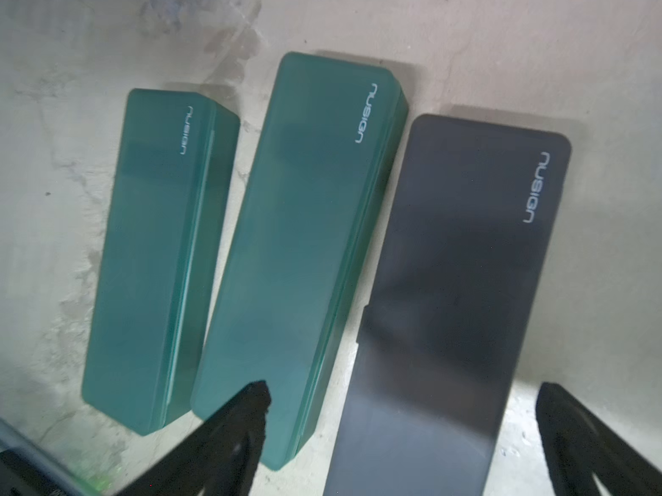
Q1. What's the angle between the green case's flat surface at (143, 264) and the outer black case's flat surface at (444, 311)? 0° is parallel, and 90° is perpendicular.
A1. 1°

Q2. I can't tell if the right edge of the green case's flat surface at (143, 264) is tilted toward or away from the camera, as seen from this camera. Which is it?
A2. Toward

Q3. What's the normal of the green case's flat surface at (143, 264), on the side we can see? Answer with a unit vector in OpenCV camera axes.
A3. x=-0.47, y=-0.02, z=-0.88

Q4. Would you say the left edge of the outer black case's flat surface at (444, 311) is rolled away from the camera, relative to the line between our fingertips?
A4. Yep

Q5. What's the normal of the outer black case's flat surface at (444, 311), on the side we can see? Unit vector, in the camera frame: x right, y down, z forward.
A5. x=-0.49, y=-0.01, z=-0.87

